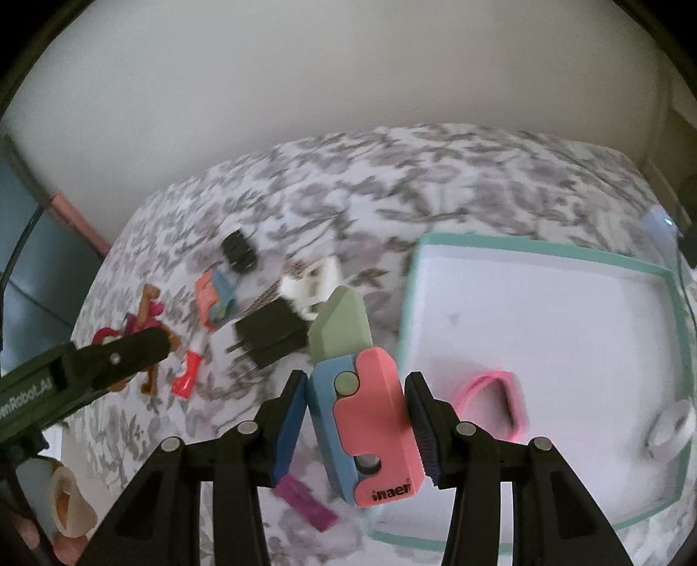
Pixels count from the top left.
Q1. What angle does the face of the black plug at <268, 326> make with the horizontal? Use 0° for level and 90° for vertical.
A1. 30°.

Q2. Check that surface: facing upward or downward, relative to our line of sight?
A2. Up.

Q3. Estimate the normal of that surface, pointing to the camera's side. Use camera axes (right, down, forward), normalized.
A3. (0.13, -0.77, -0.62)

